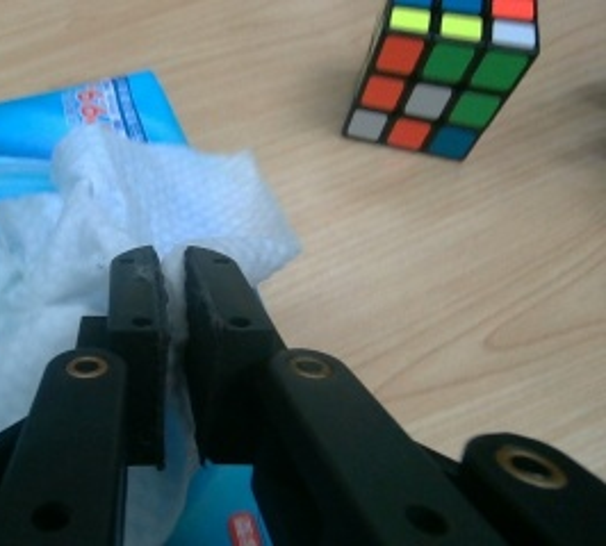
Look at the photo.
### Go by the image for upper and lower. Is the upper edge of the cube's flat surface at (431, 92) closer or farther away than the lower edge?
closer

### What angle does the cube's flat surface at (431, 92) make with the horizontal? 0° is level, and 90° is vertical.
88 degrees

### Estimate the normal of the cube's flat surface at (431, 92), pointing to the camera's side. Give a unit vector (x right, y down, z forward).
x=-0.18, y=0.78, z=-0.59

